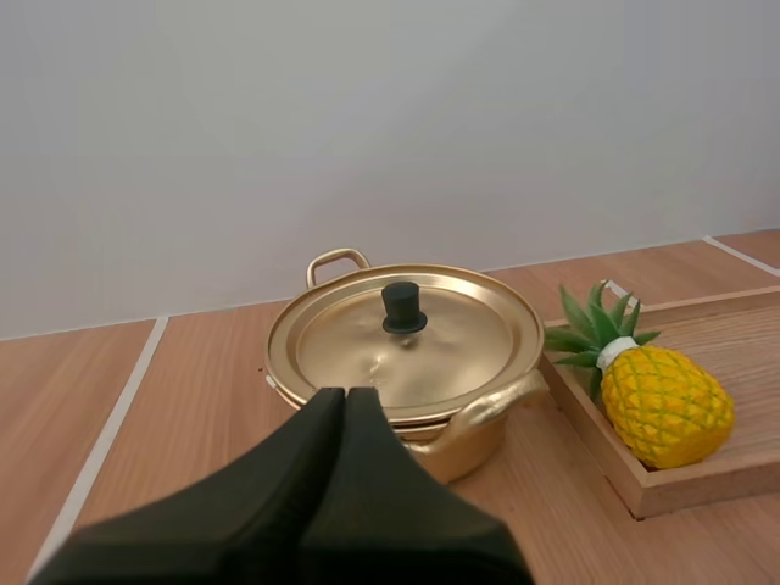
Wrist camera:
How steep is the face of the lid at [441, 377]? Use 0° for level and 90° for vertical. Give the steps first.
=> Normal (right, down, forward): x=-0.07, y=-0.87, z=-0.48
Up: x=-0.09, y=-0.86, z=-0.50
Result: 2°
